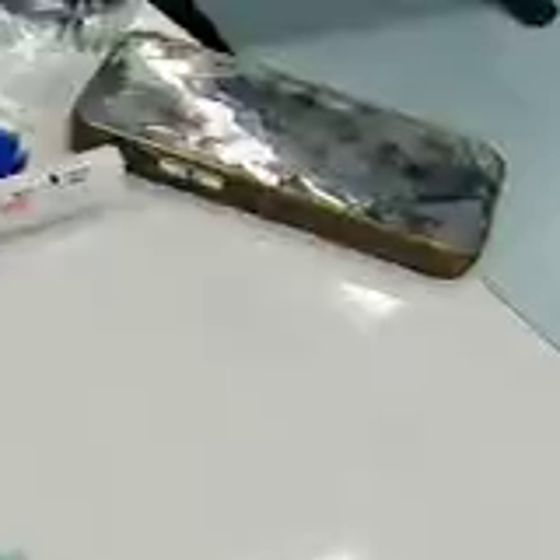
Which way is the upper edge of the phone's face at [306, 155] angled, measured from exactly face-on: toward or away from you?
Away.
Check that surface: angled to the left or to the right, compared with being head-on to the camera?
Right.
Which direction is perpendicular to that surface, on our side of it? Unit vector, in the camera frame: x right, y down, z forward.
[0.40, -0.76, -0.51]
